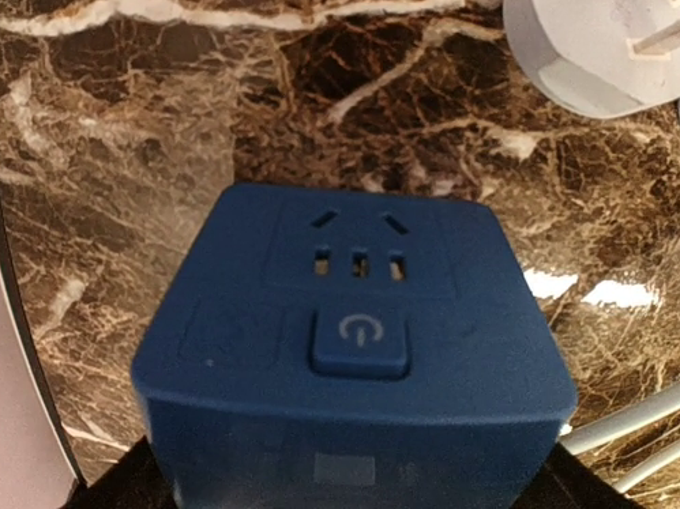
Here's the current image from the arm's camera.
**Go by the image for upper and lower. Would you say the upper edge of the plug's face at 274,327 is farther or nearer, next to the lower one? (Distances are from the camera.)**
farther

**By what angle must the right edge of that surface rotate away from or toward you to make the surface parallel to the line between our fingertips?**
turn it 5° toward me

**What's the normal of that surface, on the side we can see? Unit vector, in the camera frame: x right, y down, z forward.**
[0.07, -0.81, -0.58]

